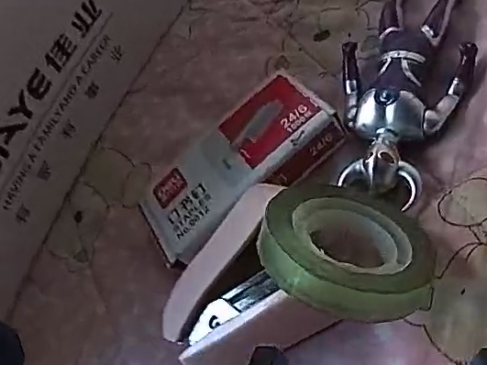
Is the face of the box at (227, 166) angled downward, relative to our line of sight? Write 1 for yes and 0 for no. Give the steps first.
Normal (right, down, forward): x=-0.51, y=-0.49, z=-0.70
Result: 0

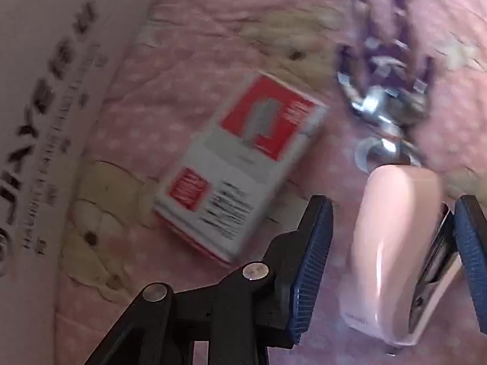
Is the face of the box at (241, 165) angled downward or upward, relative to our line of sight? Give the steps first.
Normal (right, down, forward): x=-0.11, y=-0.32, z=-0.94
Result: Up.

